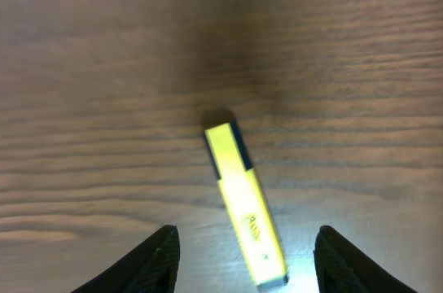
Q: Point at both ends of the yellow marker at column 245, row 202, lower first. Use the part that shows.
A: column 273, row 287 and column 219, row 125
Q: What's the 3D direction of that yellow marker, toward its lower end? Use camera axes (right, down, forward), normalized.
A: [0.32, 0.95, 0.07]
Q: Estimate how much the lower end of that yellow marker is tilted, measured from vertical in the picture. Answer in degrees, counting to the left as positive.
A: -18
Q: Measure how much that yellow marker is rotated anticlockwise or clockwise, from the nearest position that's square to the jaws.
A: anticlockwise by 20 degrees
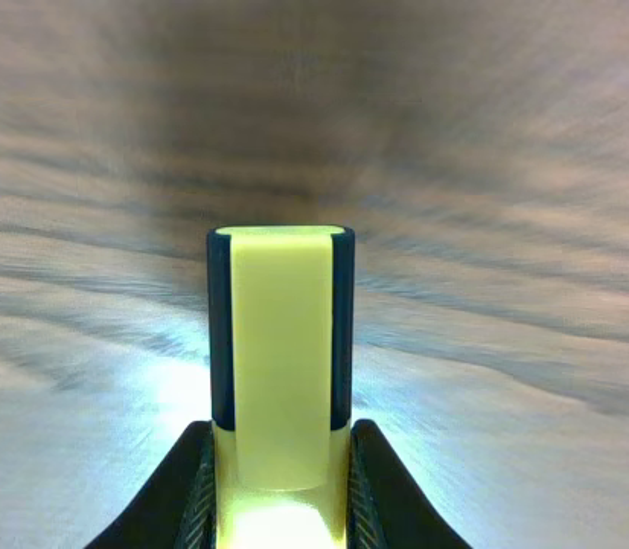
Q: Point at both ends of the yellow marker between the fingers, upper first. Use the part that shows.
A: column 279, row 226 and column 279, row 548
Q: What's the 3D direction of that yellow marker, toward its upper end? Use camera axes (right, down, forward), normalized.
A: [0.01, -0.99, -0.15]
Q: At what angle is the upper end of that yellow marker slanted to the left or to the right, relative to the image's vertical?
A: 0 degrees
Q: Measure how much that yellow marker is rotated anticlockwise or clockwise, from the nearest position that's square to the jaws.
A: anticlockwise by 1 degree
